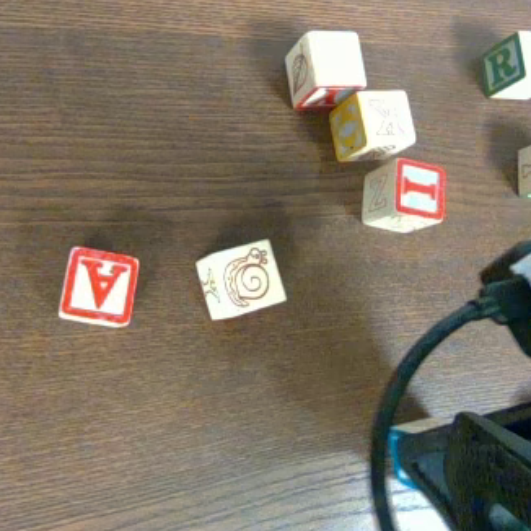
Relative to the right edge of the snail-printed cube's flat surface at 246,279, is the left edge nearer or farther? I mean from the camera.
nearer

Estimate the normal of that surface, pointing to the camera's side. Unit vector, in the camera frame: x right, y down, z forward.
x=0.36, y=-0.14, z=-0.92

